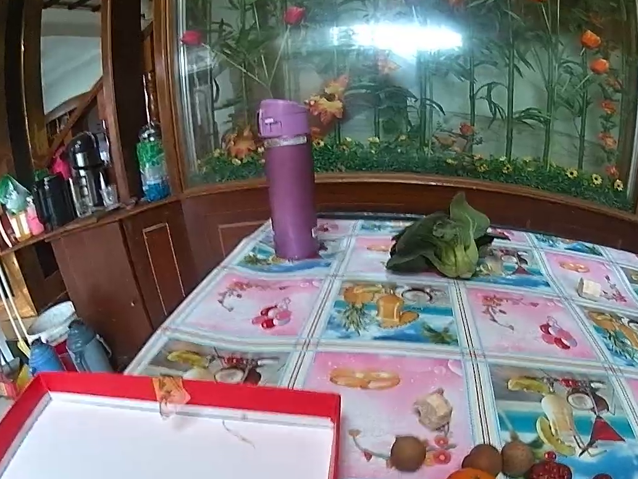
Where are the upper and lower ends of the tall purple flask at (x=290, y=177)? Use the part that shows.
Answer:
(x=284, y=97) and (x=298, y=260)
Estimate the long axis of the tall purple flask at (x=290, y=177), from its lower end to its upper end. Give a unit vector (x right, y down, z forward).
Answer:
(-0.07, -0.94, -0.33)
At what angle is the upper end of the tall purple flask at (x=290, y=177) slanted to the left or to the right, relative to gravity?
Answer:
Left by 1 deg
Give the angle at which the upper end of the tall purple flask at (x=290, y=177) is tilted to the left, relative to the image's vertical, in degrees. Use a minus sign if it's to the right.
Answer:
5
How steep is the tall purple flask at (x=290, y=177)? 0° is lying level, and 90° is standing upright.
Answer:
89 deg
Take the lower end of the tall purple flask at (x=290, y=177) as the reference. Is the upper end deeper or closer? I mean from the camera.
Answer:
Closer
